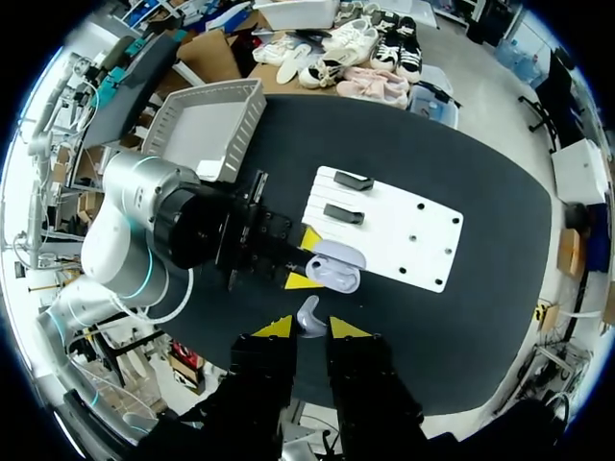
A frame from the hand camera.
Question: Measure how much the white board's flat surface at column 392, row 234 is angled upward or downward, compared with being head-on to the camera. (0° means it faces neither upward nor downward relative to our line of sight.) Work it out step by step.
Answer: Normal (right, down, forward): (-0.20, -0.04, -0.98)
Result: 1° upward

